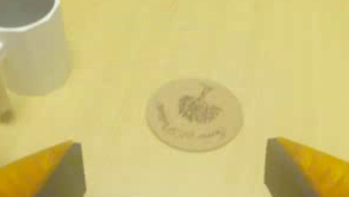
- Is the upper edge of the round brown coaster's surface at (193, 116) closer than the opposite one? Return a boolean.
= False
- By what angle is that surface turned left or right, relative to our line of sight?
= 8 degrees right.
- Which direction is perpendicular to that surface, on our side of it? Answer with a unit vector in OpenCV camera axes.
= (0.08, -0.52, -0.85)
